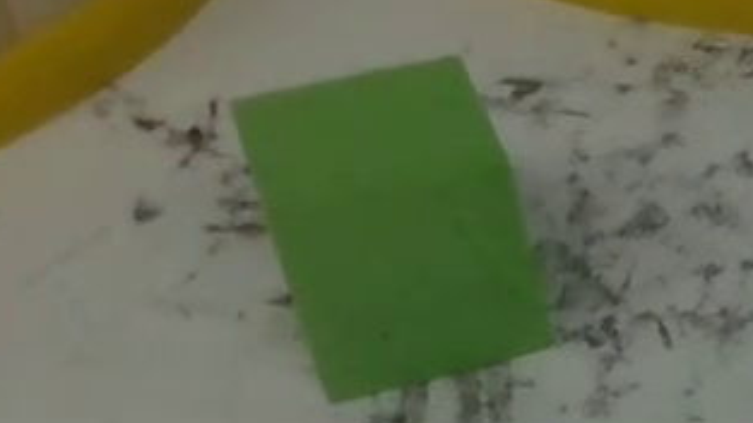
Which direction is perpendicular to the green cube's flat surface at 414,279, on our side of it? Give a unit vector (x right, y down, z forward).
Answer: (0.13, 0.49, -0.86)
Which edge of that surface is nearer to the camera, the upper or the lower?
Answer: upper
